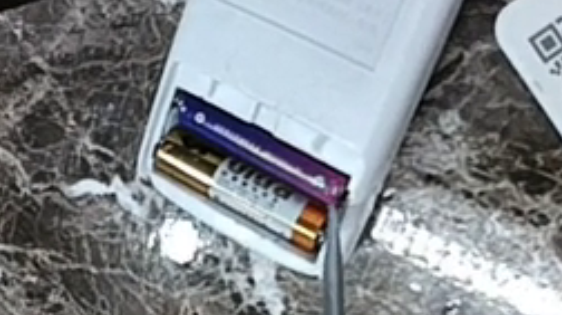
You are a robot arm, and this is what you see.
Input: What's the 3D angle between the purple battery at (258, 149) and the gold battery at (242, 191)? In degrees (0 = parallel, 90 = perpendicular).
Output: 2 degrees
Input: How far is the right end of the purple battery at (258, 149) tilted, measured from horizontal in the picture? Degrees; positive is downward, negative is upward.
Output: 28
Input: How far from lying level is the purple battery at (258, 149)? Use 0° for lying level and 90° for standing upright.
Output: 0 degrees
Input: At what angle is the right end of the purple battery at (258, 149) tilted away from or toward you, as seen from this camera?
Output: 17 degrees toward
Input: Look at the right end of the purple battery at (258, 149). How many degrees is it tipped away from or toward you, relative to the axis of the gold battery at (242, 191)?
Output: 0 degrees
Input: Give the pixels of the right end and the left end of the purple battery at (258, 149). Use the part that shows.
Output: (345, 195) and (171, 103)
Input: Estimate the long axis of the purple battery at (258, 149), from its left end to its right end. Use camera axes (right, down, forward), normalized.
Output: (0.85, 0.45, -0.26)
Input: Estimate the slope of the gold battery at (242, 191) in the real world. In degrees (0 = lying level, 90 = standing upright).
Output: 0 degrees
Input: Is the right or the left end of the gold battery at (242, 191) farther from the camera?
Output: Left
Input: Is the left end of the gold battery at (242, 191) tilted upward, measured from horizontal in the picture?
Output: Yes
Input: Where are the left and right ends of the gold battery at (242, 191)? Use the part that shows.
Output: (158, 148) and (326, 234)
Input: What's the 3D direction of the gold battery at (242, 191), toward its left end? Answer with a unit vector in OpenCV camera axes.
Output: (-0.86, -0.43, 0.27)
